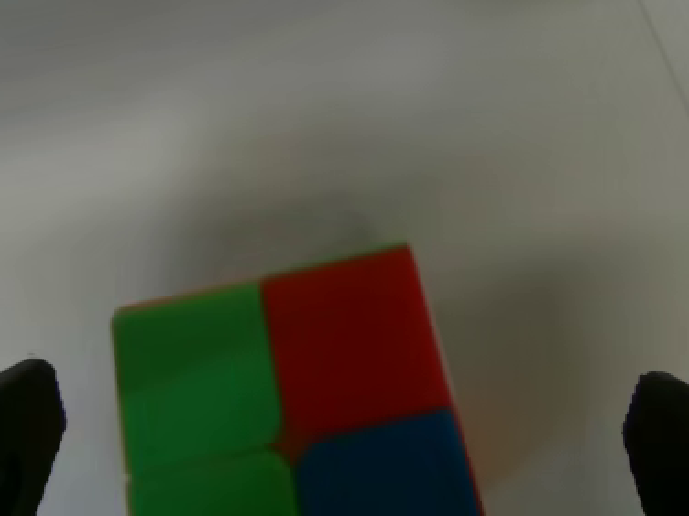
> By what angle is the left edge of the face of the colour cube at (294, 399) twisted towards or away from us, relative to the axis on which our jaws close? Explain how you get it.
Normal (right, down, forward): (-0.06, -0.19, -0.98)
Line between the fingertips: (1.00, 0.03, -0.01)
Result: 3° away from us
